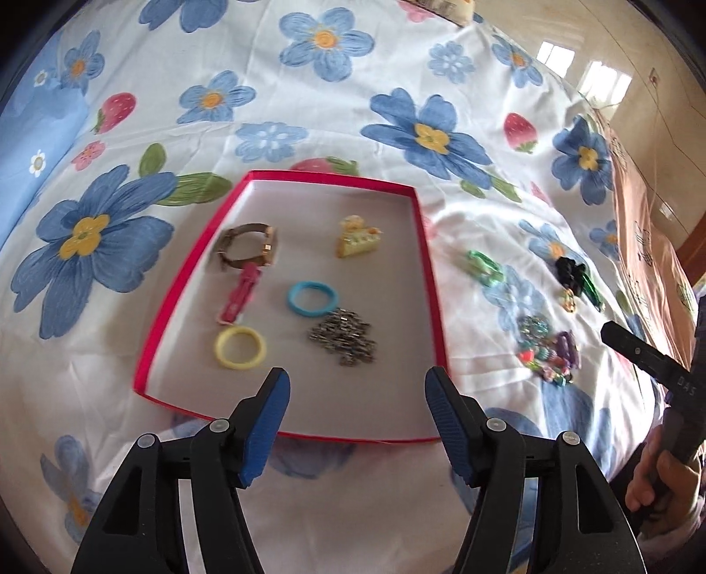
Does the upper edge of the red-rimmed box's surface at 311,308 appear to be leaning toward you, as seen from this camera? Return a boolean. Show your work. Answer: Normal (right, down, forward): [0.14, -0.62, -0.77]
Result: False
